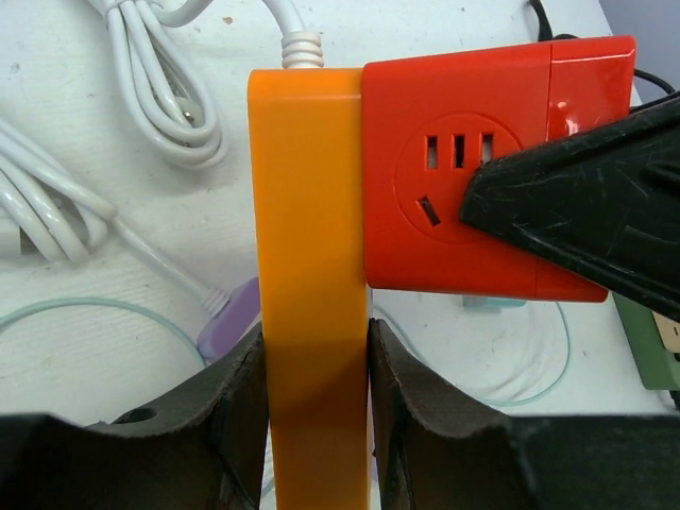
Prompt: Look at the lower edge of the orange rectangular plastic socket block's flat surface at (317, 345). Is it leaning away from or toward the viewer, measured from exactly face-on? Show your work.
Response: Normal (right, down, forward): (0.00, 0.21, -0.98)
Result: Away

